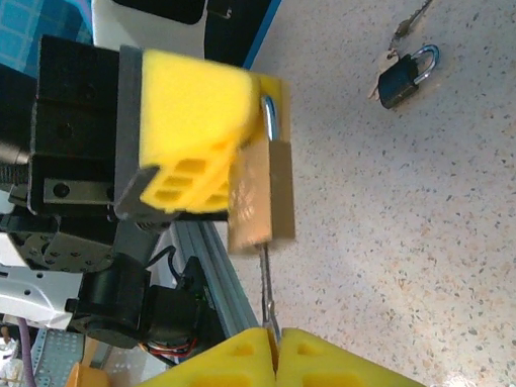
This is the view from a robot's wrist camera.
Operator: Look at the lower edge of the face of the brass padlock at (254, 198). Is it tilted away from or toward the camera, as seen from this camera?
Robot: toward the camera
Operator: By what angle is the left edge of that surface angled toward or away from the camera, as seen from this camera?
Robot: 60° away from the camera
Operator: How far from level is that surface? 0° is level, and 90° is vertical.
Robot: 11°
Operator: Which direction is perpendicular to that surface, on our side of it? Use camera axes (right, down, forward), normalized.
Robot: (-0.86, -0.14, -0.50)
